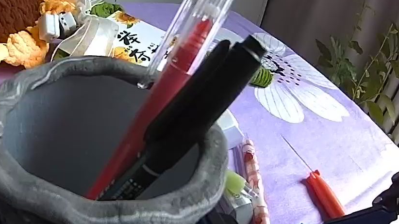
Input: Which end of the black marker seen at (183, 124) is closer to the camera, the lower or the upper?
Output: upper
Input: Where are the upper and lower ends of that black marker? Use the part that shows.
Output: (254, 37) and (107, 207)
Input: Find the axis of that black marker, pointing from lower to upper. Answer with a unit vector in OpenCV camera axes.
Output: x=0.64, y=-0.73, z=-0.25
